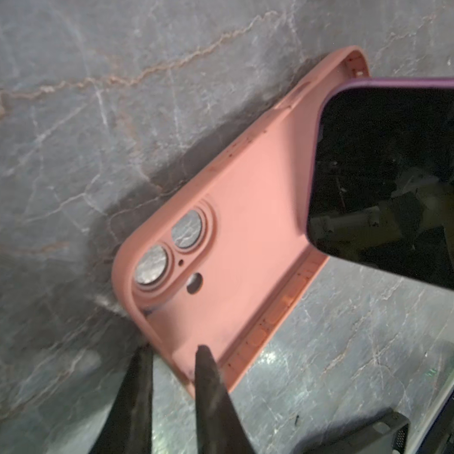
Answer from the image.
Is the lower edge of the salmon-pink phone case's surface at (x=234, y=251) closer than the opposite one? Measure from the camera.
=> No
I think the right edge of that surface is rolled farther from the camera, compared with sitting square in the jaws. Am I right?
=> Yes
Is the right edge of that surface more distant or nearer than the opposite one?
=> More distant
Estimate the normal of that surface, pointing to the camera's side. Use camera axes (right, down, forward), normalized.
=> x=0.65, y=0.21, z=-0.73
